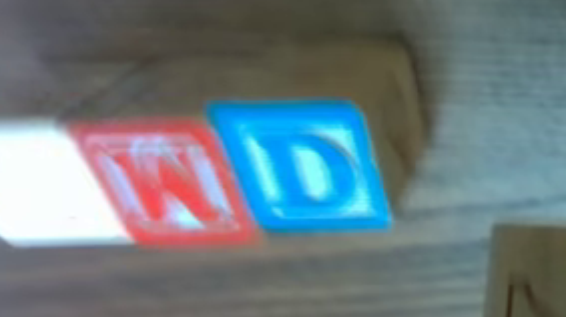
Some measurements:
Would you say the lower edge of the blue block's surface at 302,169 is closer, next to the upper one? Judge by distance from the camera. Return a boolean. false
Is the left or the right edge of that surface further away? left
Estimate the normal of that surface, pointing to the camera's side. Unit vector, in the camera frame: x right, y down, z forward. x=-0.41, y=0.51, z=-0.76
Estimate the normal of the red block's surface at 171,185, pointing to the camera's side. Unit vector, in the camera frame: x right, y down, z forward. x=-0.44, y=0.50, z=-0.75
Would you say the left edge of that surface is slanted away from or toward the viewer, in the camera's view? away
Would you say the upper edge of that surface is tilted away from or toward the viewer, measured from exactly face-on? toward
